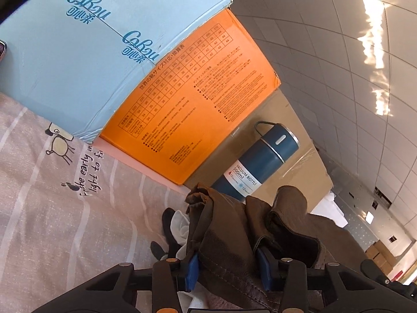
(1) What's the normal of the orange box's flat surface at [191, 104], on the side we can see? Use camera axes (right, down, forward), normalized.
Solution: x=0.34, y=0.44, z=-0.83
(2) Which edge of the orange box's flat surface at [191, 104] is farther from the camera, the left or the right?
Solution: right
